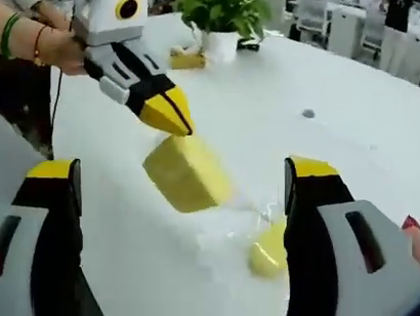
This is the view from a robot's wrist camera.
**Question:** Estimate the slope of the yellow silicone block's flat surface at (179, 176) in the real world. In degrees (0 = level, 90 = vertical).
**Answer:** 71 deg

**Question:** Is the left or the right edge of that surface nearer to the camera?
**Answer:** right

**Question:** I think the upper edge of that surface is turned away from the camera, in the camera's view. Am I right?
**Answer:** no

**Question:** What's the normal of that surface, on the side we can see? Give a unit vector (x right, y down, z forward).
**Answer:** (-0.40, 0.41, -0.82)

